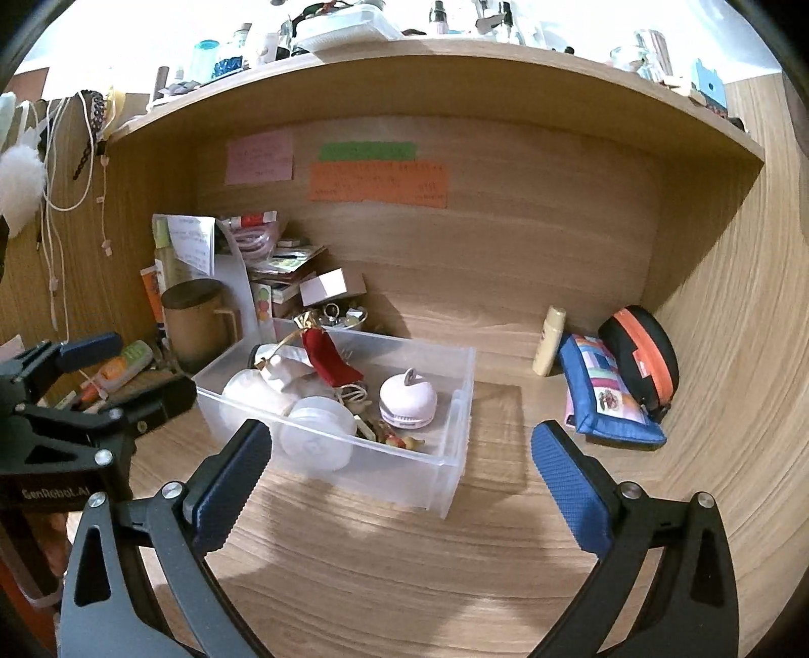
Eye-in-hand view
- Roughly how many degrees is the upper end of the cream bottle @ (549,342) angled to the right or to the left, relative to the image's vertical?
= Right by 17 degrees.
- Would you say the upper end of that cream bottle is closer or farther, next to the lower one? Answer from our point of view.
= Closer.
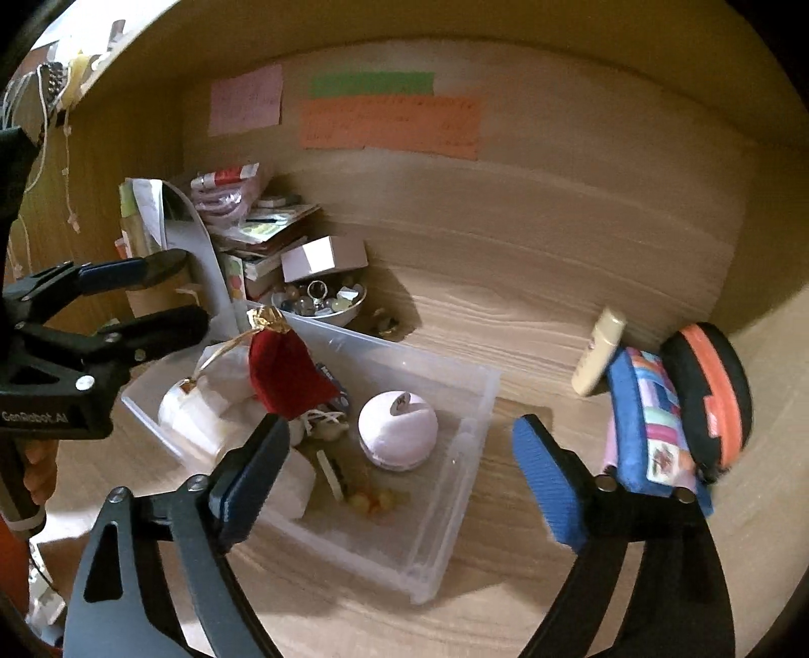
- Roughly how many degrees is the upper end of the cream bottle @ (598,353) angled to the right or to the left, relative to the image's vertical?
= Right by 26 degrees.
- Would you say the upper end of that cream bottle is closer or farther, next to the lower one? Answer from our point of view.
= Closer.
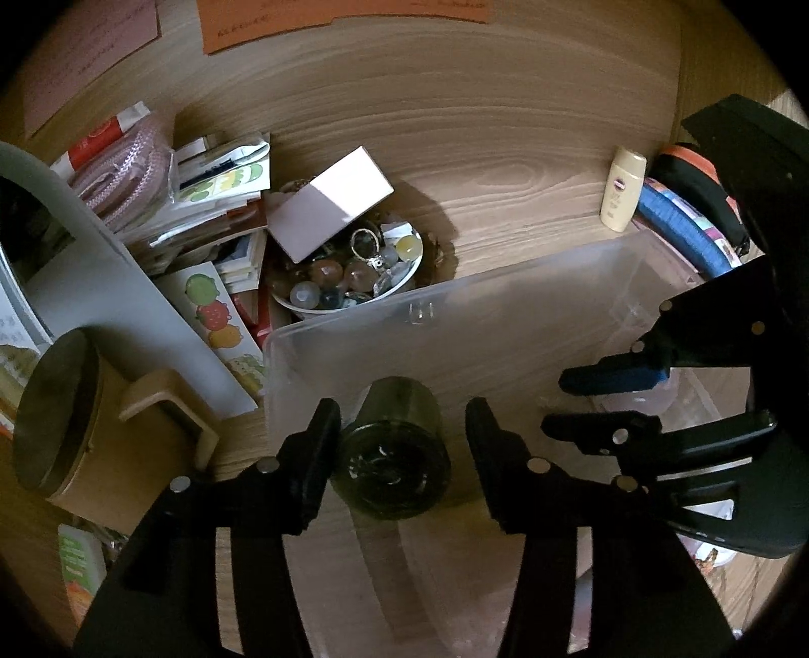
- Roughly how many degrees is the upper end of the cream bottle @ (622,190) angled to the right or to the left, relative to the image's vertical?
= Right by 15 degrees.
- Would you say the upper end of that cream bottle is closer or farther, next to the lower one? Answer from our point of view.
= Closer.
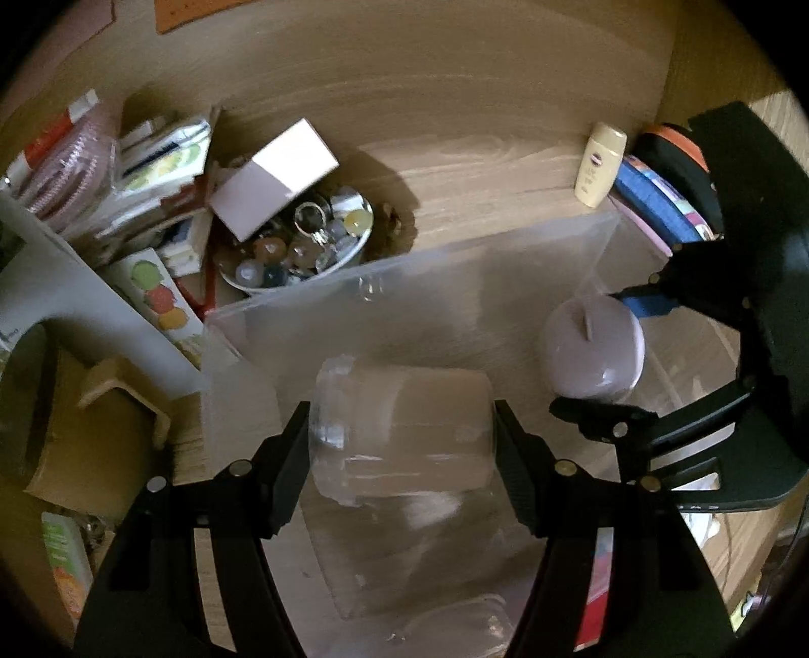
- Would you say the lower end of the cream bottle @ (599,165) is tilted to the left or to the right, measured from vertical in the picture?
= Left.
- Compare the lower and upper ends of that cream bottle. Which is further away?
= Lower.
